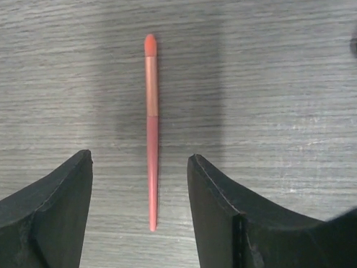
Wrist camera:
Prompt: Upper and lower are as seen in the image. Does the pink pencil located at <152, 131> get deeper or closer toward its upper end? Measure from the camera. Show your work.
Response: Ends: upper <151, 34>; lower <153, 230>
Axis, lower to upper (right, down, forward): x=0.02, y=-0.95, z=-0.31
Result: closer

